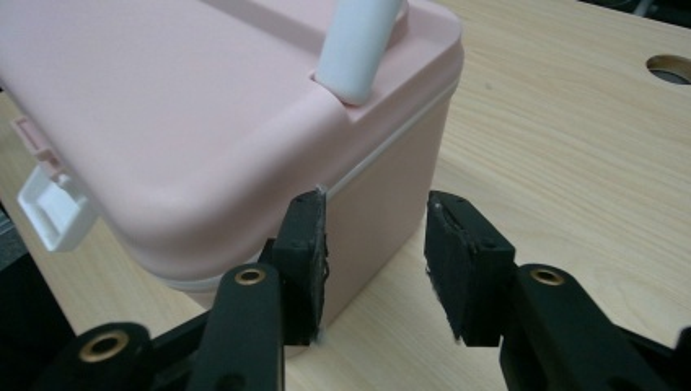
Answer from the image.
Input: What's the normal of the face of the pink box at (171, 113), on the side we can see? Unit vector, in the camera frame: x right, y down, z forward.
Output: x=-0.07, y=-0.57, z=-0.82
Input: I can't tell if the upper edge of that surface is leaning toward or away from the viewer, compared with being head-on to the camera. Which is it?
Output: Away.
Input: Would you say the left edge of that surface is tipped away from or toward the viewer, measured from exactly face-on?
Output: Away.
